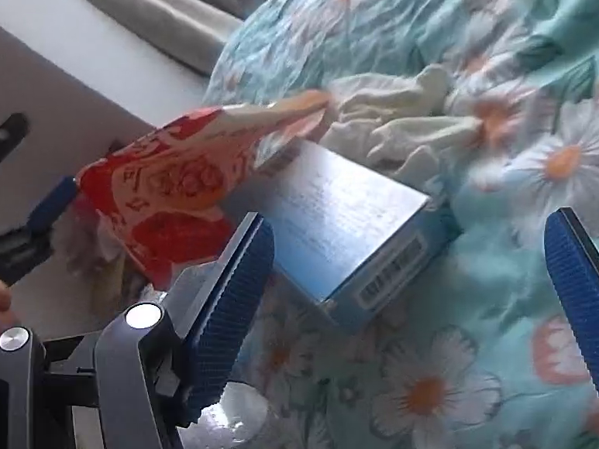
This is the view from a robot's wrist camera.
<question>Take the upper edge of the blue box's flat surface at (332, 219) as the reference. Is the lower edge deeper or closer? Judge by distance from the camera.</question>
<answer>closer</answer>
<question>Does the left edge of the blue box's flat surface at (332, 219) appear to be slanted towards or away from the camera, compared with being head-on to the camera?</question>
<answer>away from the camera</answer>
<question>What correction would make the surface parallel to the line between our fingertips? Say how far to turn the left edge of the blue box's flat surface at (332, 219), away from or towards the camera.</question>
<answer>turn it towards the camera by 27°</answer>
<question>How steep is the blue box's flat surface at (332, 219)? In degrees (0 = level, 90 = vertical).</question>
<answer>17°</answer>
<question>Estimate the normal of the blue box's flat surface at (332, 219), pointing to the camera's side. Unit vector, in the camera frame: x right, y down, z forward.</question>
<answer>(-0.60, -0.52, -0.61)</answer>
